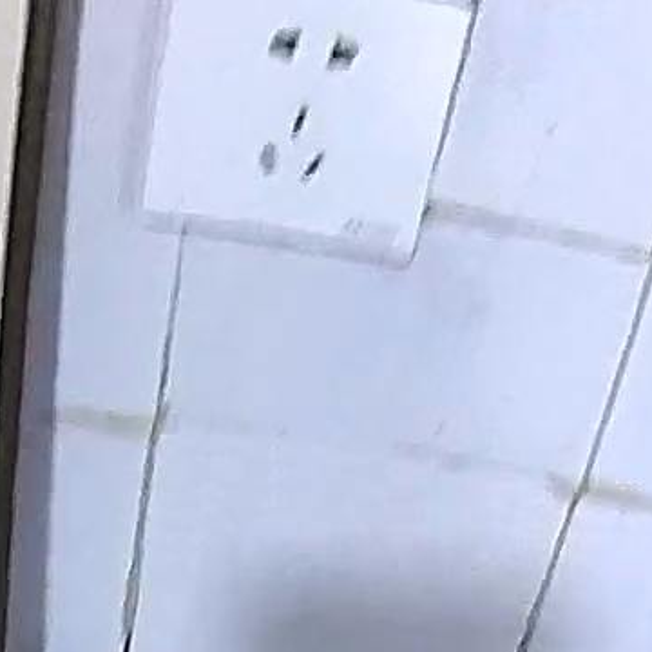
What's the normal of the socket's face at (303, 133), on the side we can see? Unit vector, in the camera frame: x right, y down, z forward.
x=0.08, y=0.36, z=-0.93
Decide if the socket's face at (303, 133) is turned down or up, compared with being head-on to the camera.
down
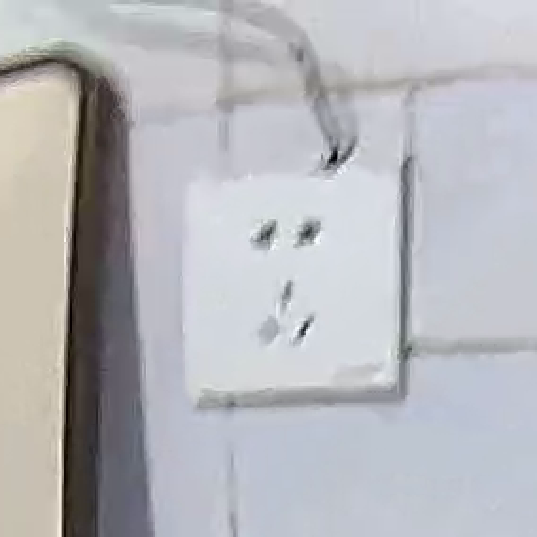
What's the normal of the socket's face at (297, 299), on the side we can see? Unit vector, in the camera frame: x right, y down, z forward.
x=-0.42, y=-0.07, z=-0.90
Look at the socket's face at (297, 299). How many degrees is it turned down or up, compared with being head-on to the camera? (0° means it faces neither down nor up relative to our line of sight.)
up by 3°
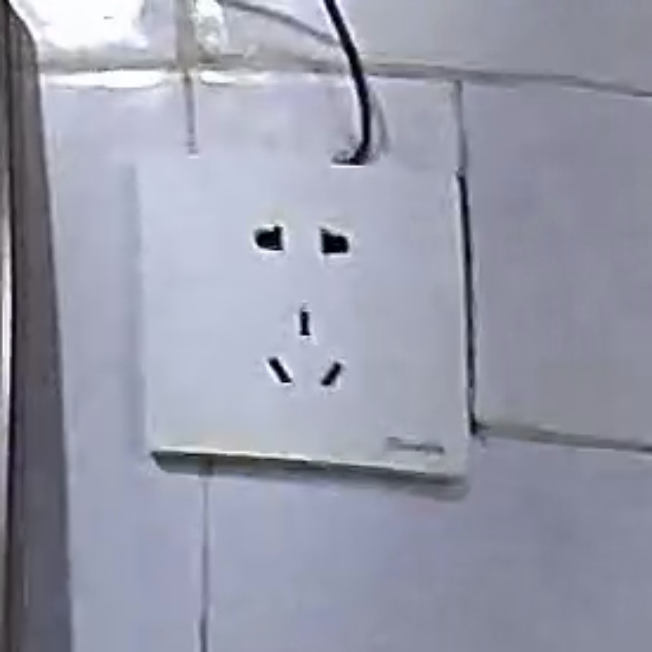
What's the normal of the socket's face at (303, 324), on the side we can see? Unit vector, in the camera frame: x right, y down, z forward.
x=-0.05, y=-0.27, z=-0.96
